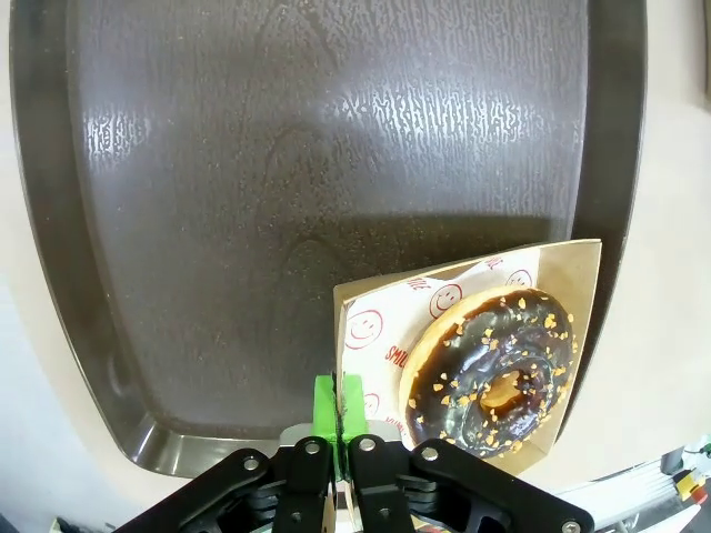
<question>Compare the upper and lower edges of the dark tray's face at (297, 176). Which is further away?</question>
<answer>lower</answer>
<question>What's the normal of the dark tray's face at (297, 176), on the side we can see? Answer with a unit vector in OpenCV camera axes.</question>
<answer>(0.05, 0.41, -0.91)</answer>
